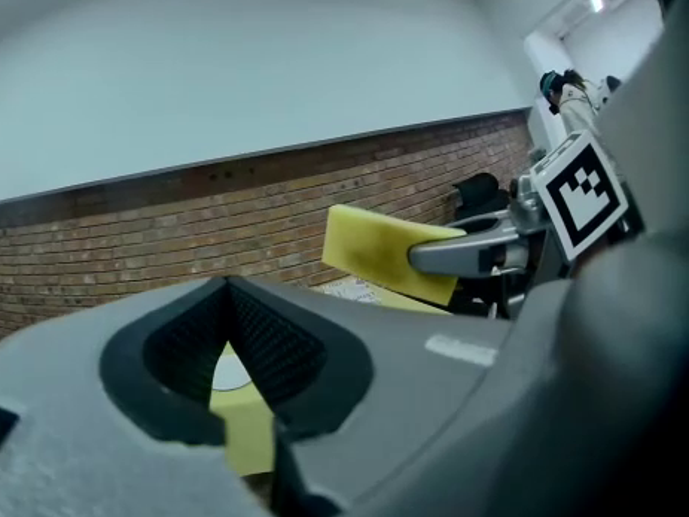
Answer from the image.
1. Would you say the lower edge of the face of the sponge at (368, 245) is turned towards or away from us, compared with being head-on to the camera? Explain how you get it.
Normal (right, down, forward): [-0.39, 0.29, -0.87]
Result: Away from us
